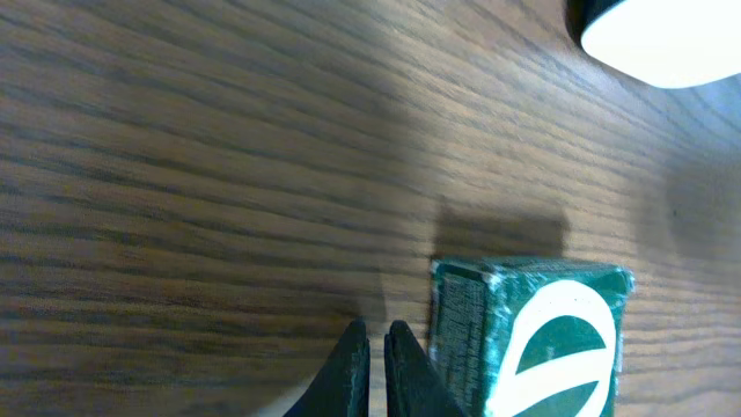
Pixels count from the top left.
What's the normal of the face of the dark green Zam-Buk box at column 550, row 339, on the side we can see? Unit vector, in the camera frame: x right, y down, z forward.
(0.47, 0.03, -0.88)
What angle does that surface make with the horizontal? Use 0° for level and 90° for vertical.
2 degrees.
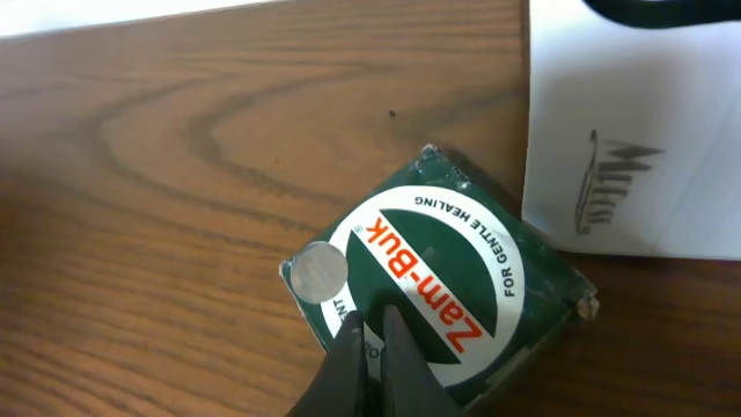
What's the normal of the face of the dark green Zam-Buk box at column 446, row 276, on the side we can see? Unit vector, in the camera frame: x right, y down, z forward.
(-0.30, -0.38, -0.87)
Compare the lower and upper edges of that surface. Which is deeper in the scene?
The upper edge.
